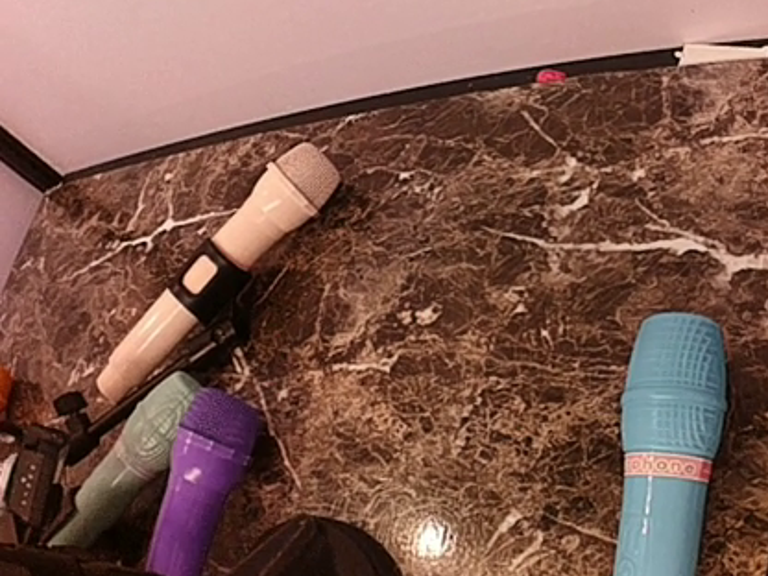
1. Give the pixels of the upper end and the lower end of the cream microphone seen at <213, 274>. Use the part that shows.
<326, 158> and <106, 398>
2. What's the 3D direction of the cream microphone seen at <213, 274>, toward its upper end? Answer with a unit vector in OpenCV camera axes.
(0.71, -0.71, -0.06)
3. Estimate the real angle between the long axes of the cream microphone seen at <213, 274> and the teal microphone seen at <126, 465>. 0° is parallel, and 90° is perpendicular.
7 degrees
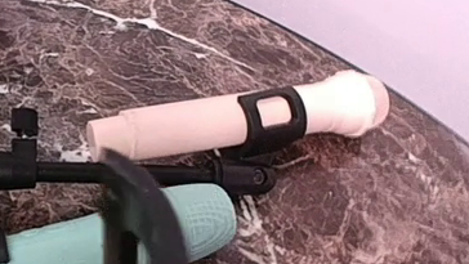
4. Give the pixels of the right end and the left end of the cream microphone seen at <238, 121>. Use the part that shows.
<389, 102> and <88, 144>
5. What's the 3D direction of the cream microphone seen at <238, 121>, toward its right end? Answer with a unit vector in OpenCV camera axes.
(0.88, -0.14, 0.46)
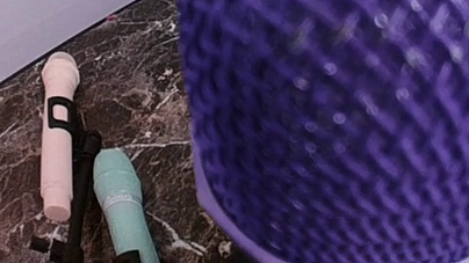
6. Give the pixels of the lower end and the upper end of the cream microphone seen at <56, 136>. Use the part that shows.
<58, 221> and <63, 52>
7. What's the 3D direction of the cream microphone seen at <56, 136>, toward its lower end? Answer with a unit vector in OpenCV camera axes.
(0.29, 0.70, -0.65)
